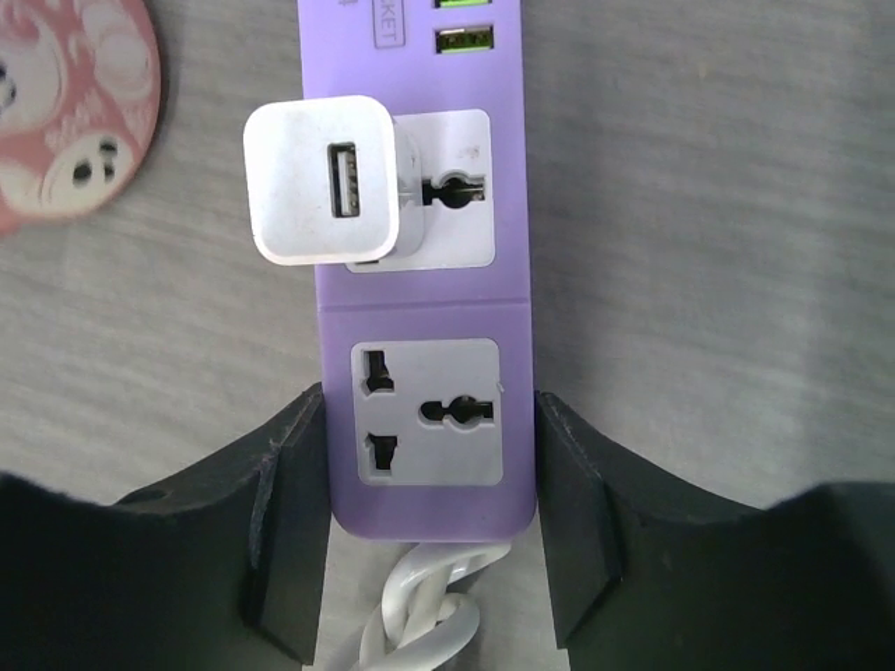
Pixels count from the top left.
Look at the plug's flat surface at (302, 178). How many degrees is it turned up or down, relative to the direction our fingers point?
40° up
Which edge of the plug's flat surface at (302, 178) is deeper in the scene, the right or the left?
the left edge
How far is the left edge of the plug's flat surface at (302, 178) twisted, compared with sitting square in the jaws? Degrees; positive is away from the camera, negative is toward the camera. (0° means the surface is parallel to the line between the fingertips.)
5
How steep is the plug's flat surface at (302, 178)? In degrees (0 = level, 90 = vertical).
5°
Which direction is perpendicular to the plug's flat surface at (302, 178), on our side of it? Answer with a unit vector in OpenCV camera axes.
[-0.09, 0.17, -0.98]
